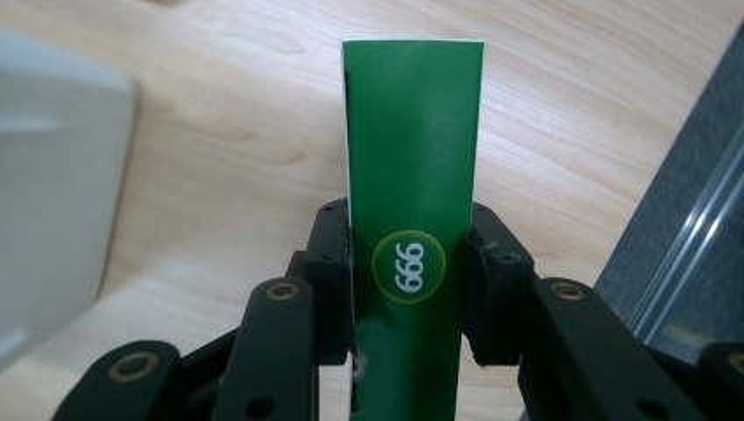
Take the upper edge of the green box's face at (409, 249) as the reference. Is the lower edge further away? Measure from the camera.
Yes.
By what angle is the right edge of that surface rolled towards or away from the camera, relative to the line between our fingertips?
0°.
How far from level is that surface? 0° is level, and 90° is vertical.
3°.
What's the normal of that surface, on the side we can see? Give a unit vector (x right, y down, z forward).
x=0.01, y=0.25, z=-0.97
